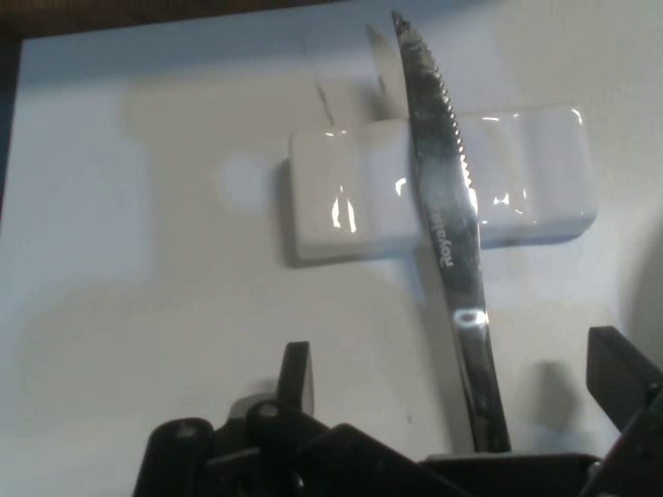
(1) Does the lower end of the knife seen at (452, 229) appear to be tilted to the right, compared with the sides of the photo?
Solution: Yep
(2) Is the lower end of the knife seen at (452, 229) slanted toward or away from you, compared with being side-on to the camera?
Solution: Toward
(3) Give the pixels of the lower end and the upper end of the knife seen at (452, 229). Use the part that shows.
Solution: (493, 452) and (413, 7)
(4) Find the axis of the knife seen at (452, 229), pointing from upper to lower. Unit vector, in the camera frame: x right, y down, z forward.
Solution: (0.15, 0.98, -0.15)
